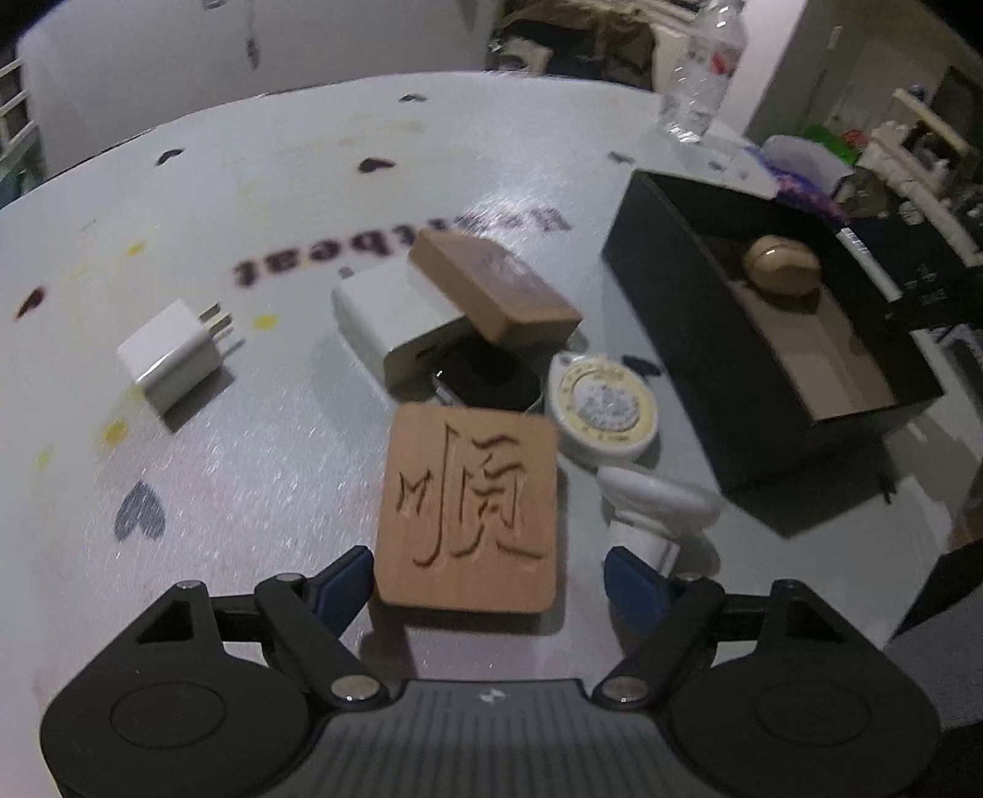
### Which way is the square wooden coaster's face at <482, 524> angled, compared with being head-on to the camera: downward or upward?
Up

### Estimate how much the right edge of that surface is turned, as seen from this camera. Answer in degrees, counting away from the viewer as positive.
5

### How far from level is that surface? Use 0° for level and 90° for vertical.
5 degrees

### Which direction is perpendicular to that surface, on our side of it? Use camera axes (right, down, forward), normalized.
[0.10, -0.50, -0.86]

